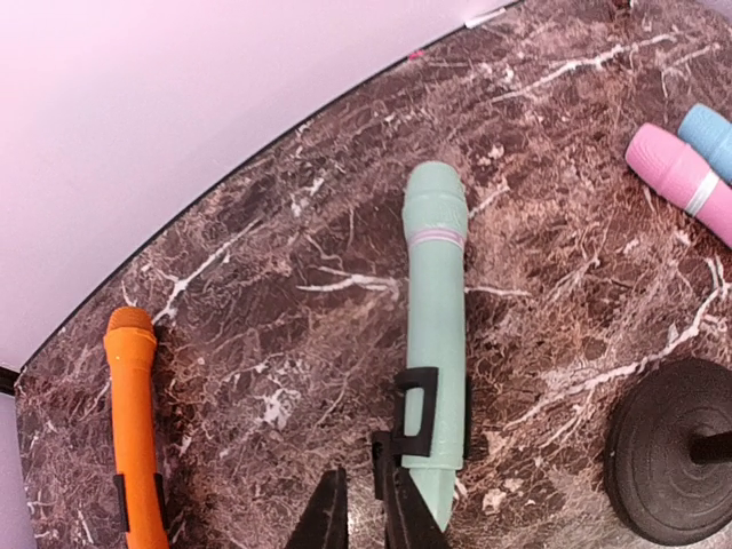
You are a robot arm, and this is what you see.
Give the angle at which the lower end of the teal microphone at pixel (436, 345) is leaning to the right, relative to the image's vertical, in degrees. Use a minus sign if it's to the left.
-1
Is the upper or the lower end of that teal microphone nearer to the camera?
Lower
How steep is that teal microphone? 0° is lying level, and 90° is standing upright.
4°
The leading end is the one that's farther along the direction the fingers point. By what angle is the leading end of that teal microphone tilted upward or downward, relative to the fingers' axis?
Up by 38°
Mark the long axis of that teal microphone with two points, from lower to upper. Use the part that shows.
(427, 529) and (433, 161)
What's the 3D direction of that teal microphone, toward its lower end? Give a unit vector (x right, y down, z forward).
x=-0.08, y=0.88, z=-0.47
